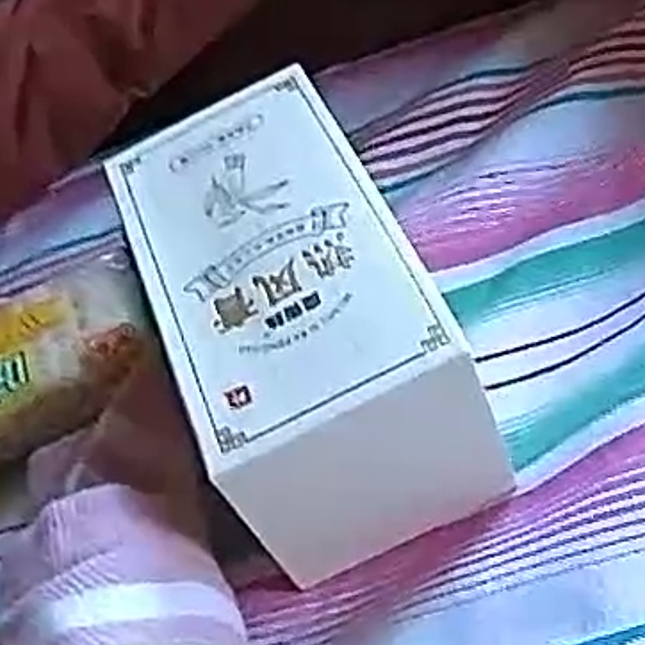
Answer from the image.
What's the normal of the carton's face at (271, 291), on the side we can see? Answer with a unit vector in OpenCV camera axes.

[-0.31, -0.56, -0.77]

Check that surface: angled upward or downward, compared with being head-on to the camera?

Upward

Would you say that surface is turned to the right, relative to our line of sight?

No

